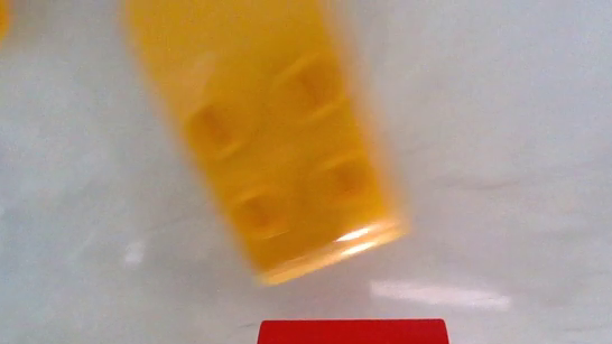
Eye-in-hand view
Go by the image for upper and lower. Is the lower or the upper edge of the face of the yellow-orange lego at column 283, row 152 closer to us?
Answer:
Upper
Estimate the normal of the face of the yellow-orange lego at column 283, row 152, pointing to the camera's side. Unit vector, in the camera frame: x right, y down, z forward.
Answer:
x=0.06, y=0.25, z=-0.97
